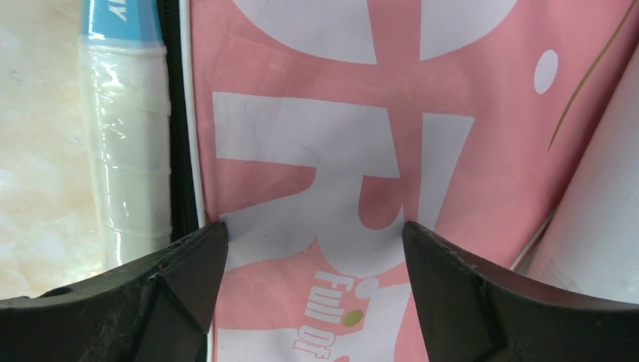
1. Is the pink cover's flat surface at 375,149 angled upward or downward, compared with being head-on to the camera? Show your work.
Normal (right, down, forward): x=0.11, y=0.39, z=-0.91
Result: Down.
